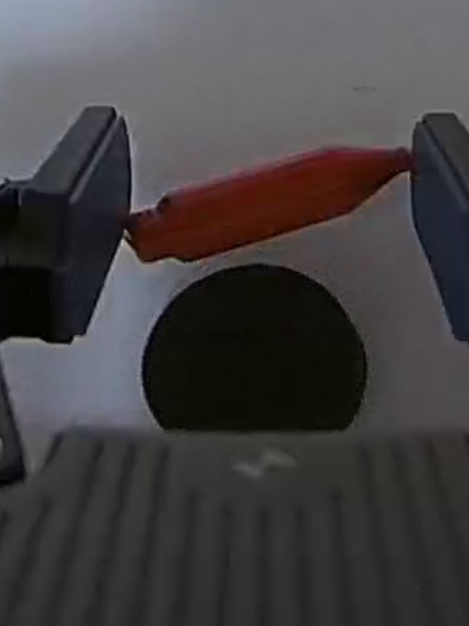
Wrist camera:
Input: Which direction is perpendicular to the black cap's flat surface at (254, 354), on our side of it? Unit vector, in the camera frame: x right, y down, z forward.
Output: x=-0.26, y=-0.29, z=-0.92
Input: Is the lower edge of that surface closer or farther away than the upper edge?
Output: closer
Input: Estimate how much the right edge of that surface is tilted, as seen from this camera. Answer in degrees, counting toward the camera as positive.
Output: 15
